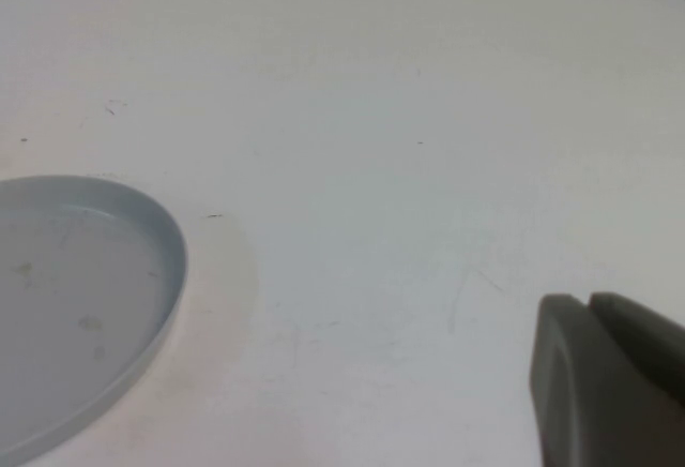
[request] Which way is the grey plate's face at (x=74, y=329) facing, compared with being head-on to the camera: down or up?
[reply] Up
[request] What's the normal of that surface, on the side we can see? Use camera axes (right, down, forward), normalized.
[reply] [-0.04, -0.75, -0.66]
